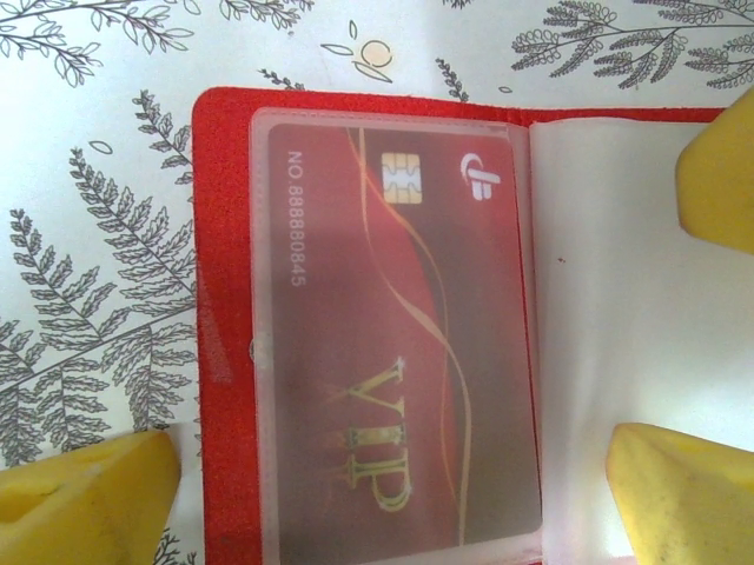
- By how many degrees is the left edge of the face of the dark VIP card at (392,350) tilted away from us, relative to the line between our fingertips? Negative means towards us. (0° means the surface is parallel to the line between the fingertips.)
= -13
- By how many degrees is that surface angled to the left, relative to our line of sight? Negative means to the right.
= -14
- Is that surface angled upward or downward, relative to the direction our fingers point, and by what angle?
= 33 degrees up
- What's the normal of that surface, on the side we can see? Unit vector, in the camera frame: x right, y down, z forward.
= x=0.21, y=-0.13, z=-0.97
